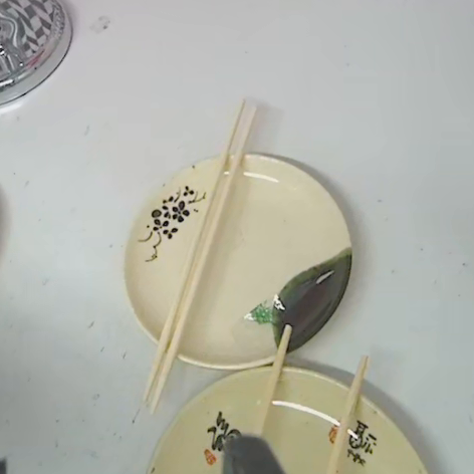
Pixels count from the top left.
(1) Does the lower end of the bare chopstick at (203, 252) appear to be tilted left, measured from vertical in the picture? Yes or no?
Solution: yes
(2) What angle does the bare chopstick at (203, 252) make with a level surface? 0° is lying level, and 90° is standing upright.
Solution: 1 degree
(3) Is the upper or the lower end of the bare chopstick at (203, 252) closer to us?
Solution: lower
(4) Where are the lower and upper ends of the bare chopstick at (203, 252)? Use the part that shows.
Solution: (149, 407) and (255, 105)
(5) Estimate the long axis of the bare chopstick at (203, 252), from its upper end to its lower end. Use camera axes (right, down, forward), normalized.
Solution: x=-0.30, y=0.83, z=-0.48
